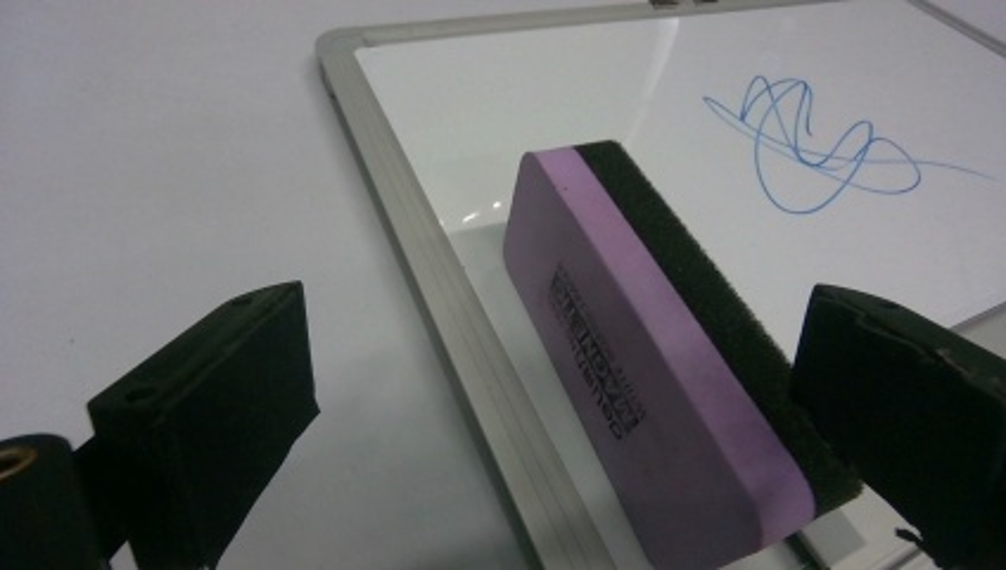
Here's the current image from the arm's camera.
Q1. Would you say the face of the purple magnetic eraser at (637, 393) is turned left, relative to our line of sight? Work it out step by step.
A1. Normal (right, down, forward): [-0.91, 0.20, -0.36]
Result: Yep

